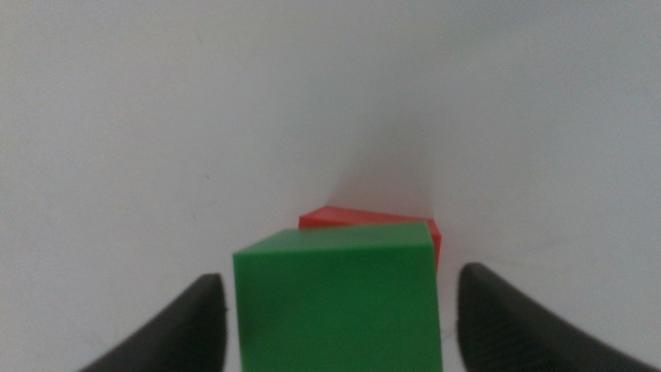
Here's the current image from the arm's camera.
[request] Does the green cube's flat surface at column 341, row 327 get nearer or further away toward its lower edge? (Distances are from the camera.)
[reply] further away
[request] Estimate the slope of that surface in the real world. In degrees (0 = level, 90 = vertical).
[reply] 7 degrees
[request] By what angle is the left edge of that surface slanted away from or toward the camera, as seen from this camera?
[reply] 6 degrees away
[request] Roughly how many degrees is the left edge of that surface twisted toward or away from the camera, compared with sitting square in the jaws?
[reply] 6 degrees away
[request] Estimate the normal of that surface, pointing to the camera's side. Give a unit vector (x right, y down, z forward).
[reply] [-0.11, 0.14, -0.98]
